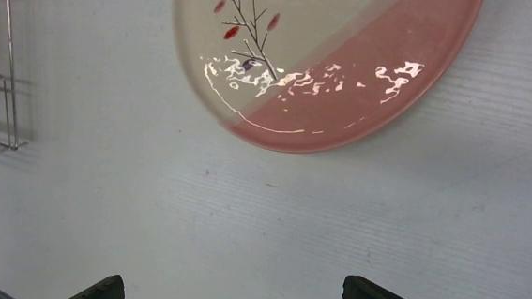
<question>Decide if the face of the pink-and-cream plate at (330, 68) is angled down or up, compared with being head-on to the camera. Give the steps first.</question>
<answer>Normal (right, down, forward): [-0.43, -0.08, -0.90]
Result: up</answer>
